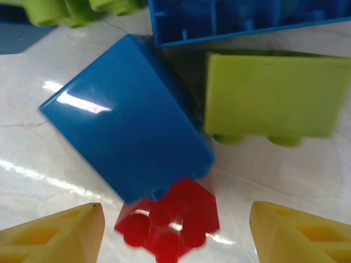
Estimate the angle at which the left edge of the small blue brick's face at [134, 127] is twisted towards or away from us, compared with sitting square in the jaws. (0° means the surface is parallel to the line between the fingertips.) away from us by 4°
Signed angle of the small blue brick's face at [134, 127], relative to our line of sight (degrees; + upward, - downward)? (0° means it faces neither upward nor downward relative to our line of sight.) -22
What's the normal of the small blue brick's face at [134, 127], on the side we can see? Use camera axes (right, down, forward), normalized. [-0.07, 0.38, -0.92]
